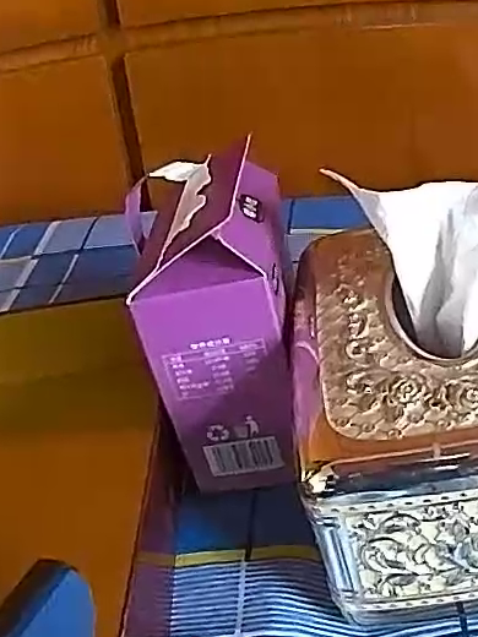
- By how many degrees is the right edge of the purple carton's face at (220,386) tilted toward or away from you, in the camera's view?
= 2° toward.
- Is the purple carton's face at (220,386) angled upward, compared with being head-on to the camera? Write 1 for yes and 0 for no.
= 0
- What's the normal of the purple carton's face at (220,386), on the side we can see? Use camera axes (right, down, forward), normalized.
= (-0.02, 0.54, -0.84)
